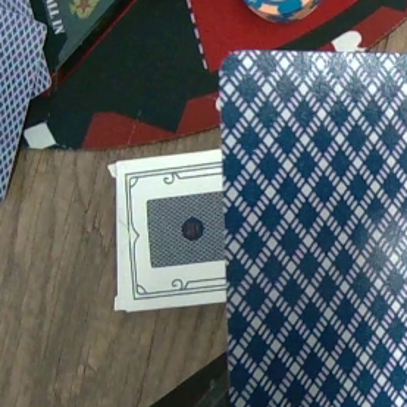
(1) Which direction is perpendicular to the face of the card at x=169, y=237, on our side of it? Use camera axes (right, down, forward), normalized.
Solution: (-0.49, 0.00, -0.87)
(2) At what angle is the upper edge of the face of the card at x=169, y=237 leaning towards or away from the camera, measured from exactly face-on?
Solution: towards the camera by 3°
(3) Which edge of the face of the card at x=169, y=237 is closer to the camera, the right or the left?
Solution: the right edge
